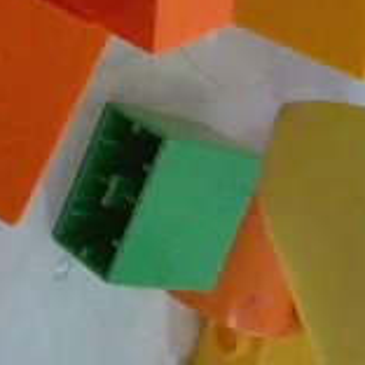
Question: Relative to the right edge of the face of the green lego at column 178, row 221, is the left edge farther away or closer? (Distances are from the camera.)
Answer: Closer

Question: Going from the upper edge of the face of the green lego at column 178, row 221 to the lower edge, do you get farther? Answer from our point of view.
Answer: Yes

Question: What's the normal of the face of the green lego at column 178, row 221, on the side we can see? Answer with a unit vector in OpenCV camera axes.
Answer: (0.75, 0.45, -0.48)

